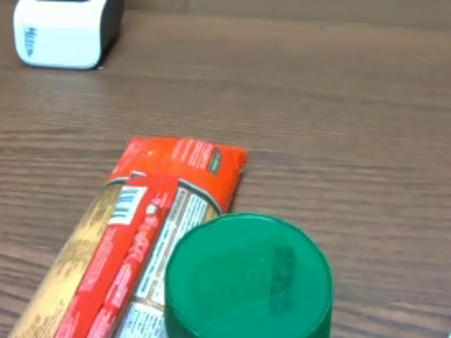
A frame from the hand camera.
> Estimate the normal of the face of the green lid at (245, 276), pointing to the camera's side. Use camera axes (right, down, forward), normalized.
x=0.00, y=-0.79, z=-0.61
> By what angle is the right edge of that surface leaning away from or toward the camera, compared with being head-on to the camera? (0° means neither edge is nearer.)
2° away.
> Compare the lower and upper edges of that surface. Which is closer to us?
Lower.
